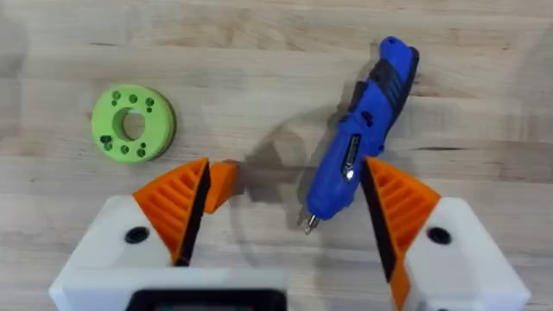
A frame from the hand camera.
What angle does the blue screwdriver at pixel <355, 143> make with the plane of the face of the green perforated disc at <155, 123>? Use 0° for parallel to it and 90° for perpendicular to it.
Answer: 3 deg
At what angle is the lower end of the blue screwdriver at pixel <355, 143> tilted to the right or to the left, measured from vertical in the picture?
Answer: to the left by 29 deg
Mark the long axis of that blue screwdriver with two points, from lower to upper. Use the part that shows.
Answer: <305, 233> and <410, 44>
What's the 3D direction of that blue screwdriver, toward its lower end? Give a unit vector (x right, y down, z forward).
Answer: [-0.49, 0.87, 0.01]
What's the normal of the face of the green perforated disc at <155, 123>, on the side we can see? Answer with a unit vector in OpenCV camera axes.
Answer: [-0.04, 0.04, -1.00]
